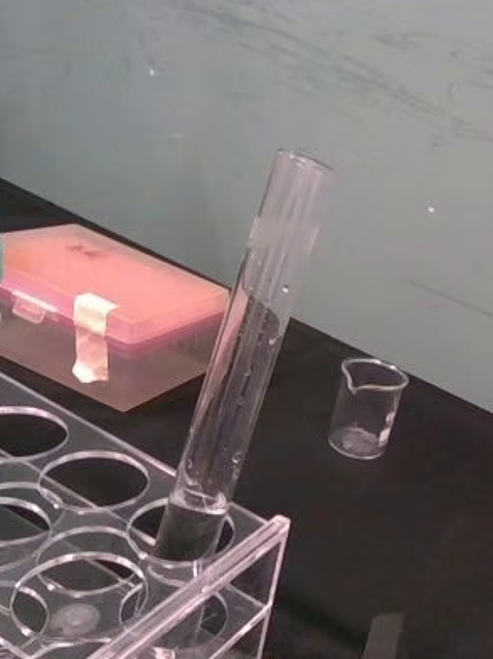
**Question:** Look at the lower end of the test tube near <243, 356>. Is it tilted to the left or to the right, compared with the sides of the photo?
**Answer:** Left

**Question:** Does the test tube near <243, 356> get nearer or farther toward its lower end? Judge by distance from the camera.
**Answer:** Farther

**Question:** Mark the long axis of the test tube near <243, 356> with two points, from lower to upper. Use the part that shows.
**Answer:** <178, 562> and <308, 157>

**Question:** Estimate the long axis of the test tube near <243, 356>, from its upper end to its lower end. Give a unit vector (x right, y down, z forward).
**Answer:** x=-0.30, y=0.94, z=0.19

